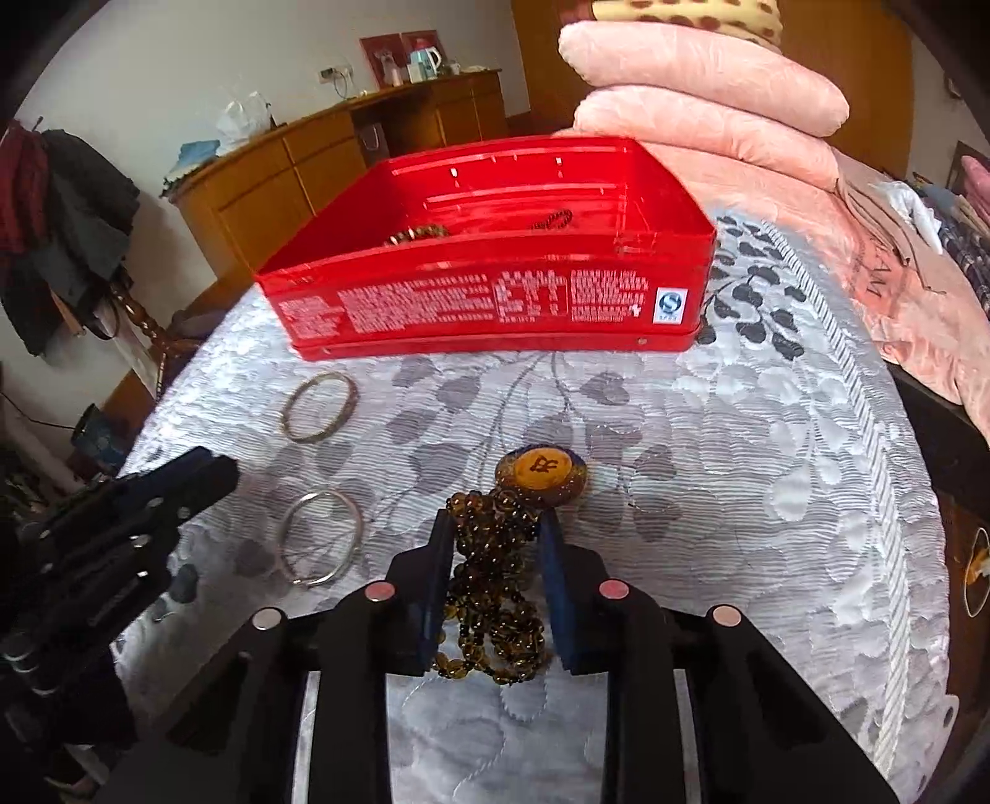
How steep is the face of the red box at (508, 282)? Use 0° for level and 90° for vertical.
89 degrees.
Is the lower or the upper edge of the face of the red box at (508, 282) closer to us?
Upper.
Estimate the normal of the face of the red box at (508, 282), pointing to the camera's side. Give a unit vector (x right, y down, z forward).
(-0.13, 0.77, -0.63)
